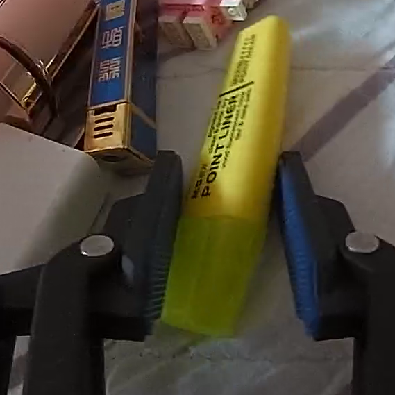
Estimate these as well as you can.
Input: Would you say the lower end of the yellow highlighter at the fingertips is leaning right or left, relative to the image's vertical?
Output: left
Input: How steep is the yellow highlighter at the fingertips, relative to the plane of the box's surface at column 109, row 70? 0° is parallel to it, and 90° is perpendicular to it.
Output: 11 degrees
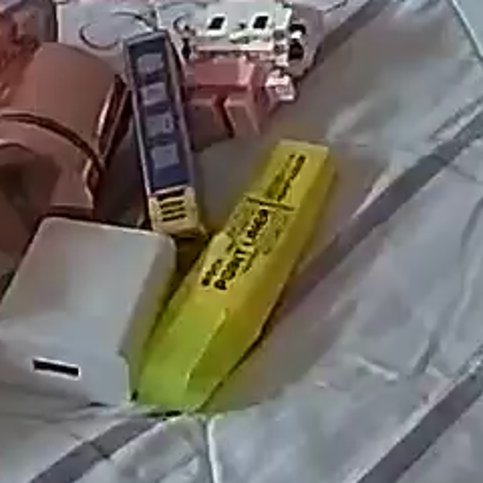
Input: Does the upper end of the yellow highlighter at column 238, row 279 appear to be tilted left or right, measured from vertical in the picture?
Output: right
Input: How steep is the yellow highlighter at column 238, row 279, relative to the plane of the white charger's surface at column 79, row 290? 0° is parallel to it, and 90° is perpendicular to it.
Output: 1 degree
